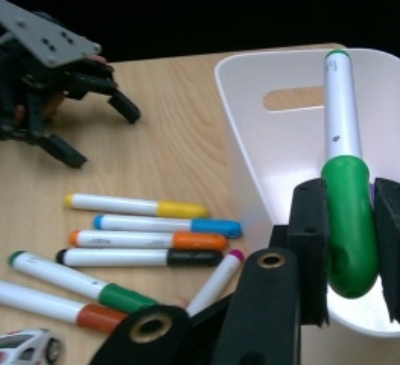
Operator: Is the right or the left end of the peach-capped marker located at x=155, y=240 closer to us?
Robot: right
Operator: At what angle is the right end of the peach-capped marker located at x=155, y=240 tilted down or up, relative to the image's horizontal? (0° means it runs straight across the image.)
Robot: 1 deg down
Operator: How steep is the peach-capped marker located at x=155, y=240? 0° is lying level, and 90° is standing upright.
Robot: 1 deg
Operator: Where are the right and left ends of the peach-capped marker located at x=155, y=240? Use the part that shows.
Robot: x=227, y=241 and x=68, y=238
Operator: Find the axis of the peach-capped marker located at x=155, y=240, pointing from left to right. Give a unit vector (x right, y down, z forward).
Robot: (0.97, 0.04, -0.23)
